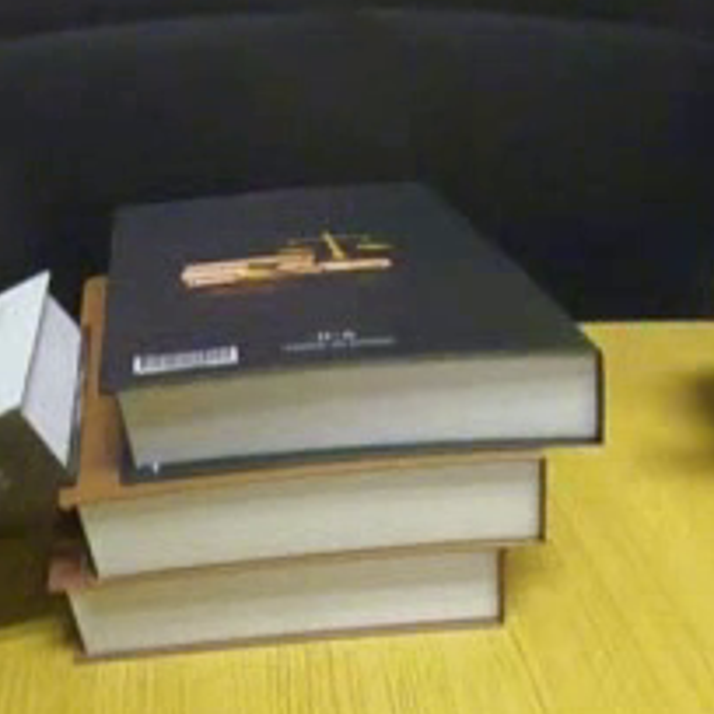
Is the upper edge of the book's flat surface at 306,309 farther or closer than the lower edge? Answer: Farther
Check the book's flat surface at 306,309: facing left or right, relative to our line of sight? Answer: Left
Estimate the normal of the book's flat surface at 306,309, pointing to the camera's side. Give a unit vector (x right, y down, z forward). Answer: x=-0.08, y=-0.92, z=-0.38
